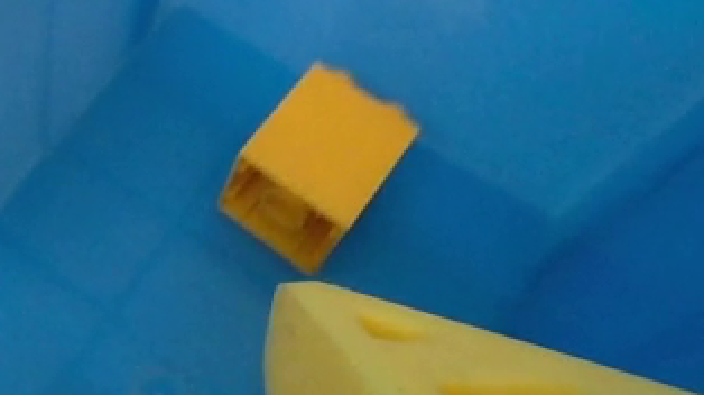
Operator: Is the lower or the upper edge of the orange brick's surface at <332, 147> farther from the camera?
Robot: The upper edge
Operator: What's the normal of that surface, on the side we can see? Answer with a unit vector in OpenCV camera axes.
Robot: x=0.30, y=-0.44, z=-0.85
